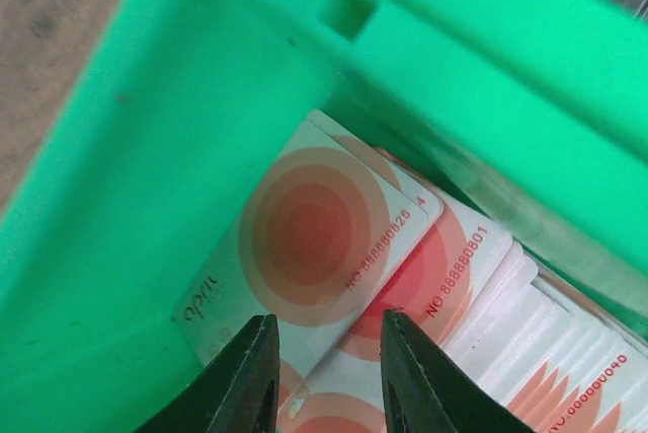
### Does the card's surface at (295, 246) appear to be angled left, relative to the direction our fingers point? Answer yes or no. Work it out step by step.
Normal (right, down, forward): (-0.40, -0.02, -0.92)
Fingers: (0.01, -0.47, 0.88)
Result: yes

